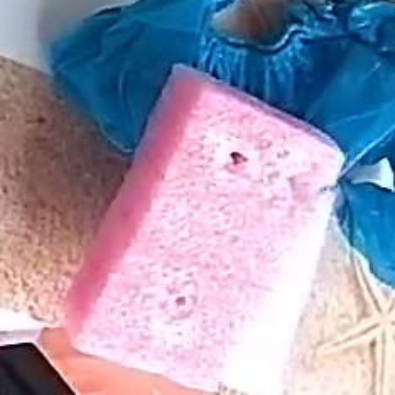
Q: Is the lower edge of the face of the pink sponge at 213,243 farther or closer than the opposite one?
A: Farther
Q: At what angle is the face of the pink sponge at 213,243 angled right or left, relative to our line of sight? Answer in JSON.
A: {"direction": "right", "degrees": 23}
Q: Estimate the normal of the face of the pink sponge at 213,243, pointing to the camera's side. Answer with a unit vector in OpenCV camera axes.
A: (0.34, 0.41, -0.85)
